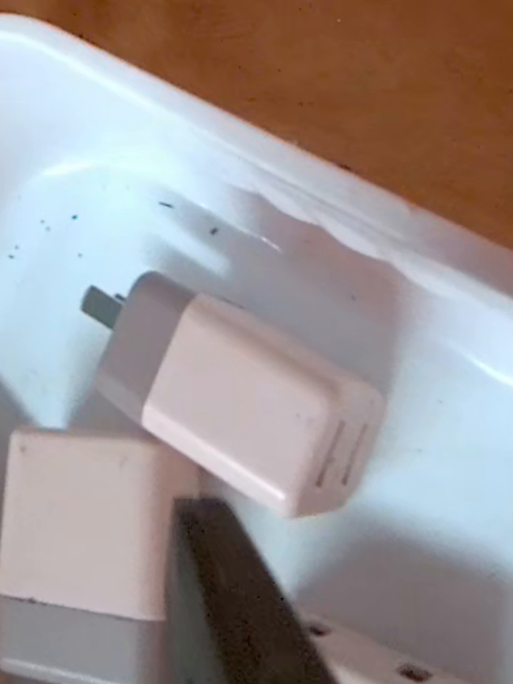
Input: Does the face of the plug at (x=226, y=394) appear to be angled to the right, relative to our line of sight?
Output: no
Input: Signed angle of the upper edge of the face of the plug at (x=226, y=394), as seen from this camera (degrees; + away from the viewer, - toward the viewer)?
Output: 0
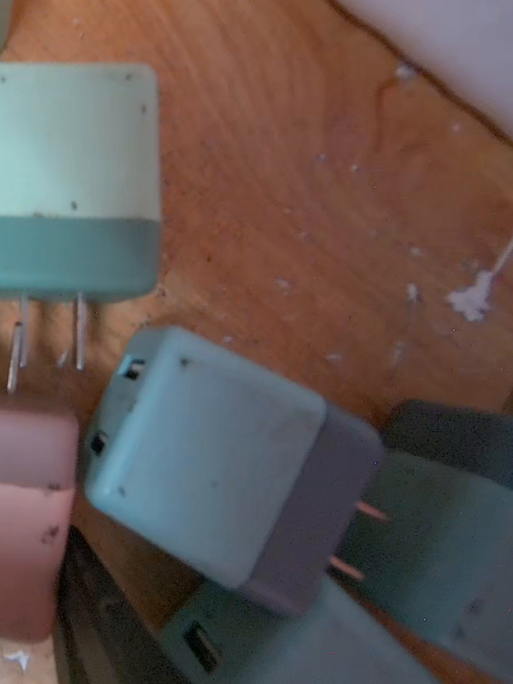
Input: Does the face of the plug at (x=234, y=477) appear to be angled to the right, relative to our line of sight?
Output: yes
